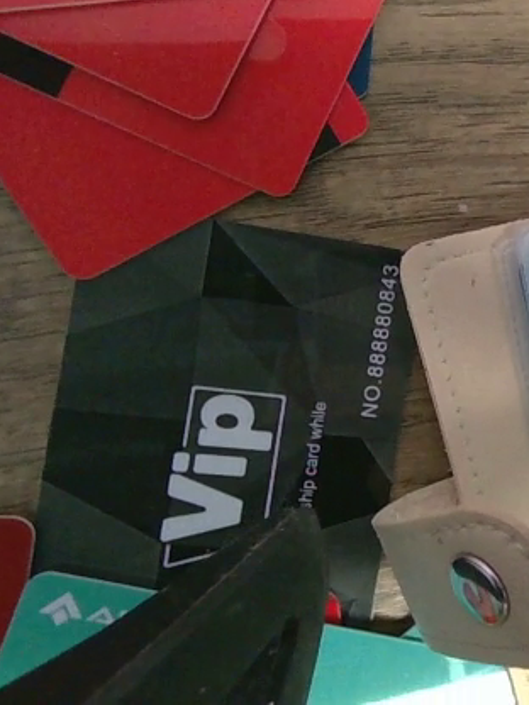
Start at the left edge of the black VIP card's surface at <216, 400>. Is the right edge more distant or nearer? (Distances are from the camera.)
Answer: Nearer.
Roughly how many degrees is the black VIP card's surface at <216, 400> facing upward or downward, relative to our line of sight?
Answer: Down by 7°.
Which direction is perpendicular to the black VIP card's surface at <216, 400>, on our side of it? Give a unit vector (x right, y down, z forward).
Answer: [-0.12, 0.06, -0.99]
